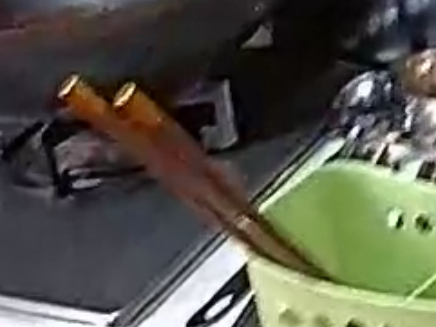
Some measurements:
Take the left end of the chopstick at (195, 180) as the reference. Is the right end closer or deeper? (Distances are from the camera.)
deeper
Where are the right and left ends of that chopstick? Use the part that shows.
(320, 287) and (75, 69)
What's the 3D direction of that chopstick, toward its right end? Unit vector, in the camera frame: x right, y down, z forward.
(0.58, 0.52, 0.63)
